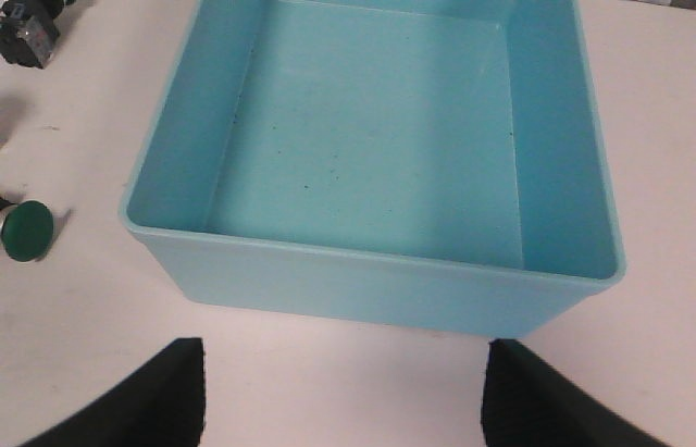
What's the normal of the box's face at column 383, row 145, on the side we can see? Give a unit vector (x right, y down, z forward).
x=0.05, y=-0.53, z=-0.84
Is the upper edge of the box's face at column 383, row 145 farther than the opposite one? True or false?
true
